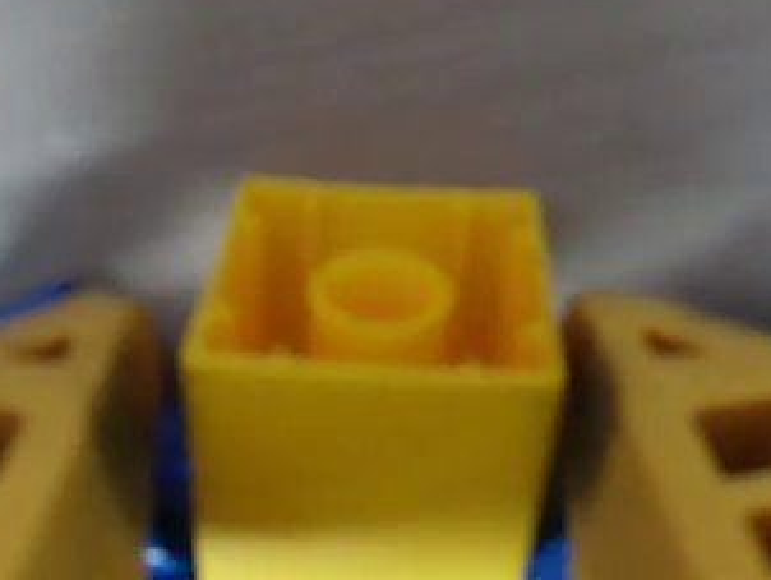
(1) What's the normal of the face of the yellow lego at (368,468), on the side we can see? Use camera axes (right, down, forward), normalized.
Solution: (-0.02, 0.51, -0.86)
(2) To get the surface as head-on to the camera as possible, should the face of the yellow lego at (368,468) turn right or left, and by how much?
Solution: Turn it right by 3°.
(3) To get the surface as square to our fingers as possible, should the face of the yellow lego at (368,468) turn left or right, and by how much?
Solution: Turn it right by 2°.
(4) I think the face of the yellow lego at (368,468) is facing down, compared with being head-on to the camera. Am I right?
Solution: Yep.
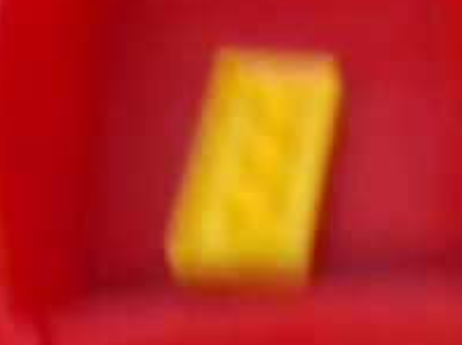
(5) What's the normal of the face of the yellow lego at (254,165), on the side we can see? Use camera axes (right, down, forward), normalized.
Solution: (-0.11, -0.56, -0.82)
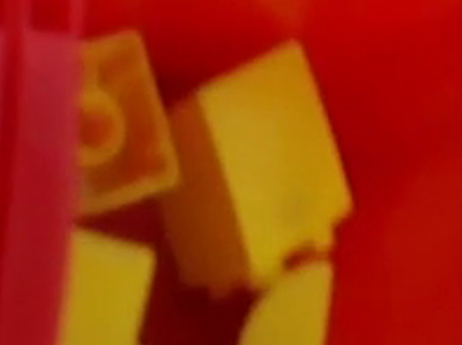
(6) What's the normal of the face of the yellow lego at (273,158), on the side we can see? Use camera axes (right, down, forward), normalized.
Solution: (0.50, -0.15, -0.85)
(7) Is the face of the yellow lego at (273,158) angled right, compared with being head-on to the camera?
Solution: Yep.
